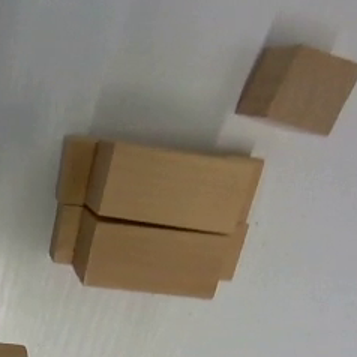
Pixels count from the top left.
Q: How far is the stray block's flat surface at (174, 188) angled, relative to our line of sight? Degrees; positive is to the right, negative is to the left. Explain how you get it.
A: Normal (right, down, forward): [0.33, 0.16, -0.93]
Result: 19
